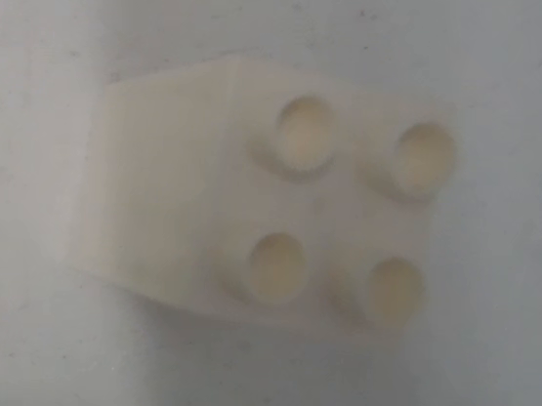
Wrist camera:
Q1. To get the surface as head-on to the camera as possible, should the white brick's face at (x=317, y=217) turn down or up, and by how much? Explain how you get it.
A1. Normal (right, down, forward): x=0.65, y=0.05, z=-0.76
Result: turn it 5° up

